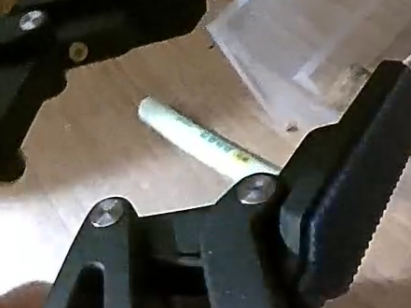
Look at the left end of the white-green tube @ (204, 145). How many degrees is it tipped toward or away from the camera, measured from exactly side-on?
Away by 44°
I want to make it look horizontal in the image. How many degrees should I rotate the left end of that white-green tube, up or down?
Turn it down by 28°
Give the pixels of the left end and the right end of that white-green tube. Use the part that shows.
(137, 106) and (274, 180)
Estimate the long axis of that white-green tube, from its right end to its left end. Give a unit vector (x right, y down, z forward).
(-0.66, -0.30, 0.68)
